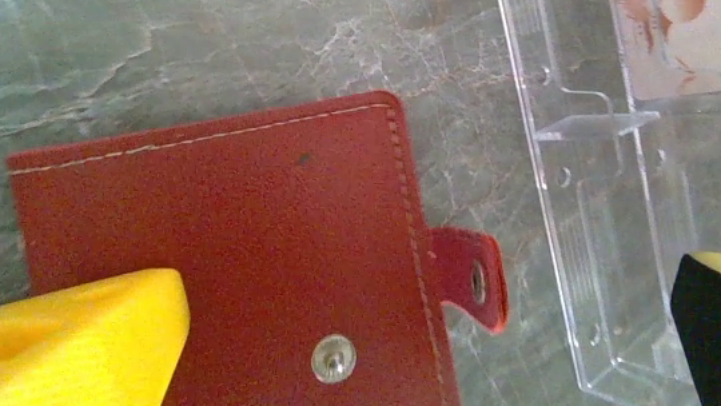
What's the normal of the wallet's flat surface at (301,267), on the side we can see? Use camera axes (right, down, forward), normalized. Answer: (0.32, 0.15, -0.94)
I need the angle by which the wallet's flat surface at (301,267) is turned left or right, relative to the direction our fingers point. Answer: 29° right
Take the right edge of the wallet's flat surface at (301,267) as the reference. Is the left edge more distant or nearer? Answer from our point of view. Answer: Nearer
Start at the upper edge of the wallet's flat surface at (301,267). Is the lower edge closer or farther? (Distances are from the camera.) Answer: Farther
